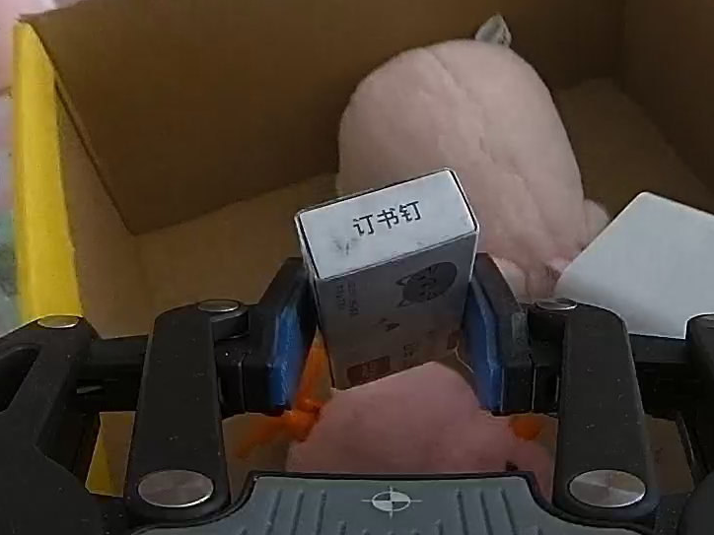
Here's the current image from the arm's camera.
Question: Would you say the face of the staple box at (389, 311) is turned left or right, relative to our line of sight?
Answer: Right.

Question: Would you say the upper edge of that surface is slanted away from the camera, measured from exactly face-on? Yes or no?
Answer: No.

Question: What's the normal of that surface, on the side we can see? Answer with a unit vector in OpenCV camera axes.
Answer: [0.29, 0.75, -0.60]

